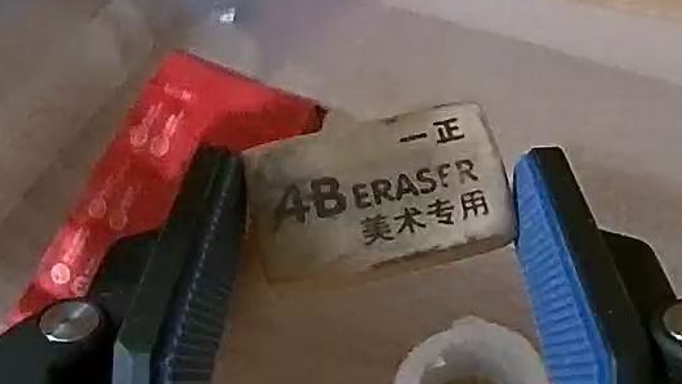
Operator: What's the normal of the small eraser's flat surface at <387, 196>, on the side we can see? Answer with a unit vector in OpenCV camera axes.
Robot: (0.00, -0.36, -0.93)
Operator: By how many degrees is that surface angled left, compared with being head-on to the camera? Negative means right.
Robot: -3
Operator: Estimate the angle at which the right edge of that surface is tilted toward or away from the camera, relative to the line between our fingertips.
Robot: away by 1°
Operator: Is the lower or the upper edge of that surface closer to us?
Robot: lower
